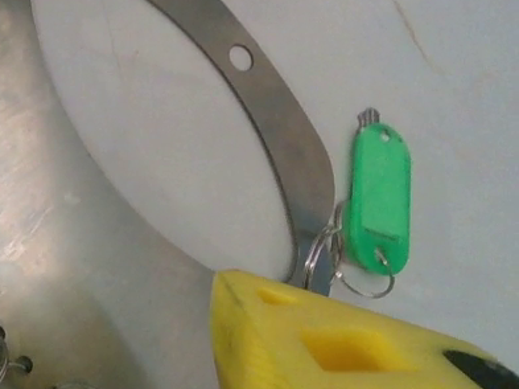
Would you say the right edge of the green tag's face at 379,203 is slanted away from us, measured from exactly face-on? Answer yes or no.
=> yes
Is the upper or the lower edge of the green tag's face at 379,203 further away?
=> upper
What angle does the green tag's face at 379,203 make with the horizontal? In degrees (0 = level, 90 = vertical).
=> 1 degree
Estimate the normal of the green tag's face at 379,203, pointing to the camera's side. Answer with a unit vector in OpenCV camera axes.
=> x=0.56, y=-0.12, z=-0.82
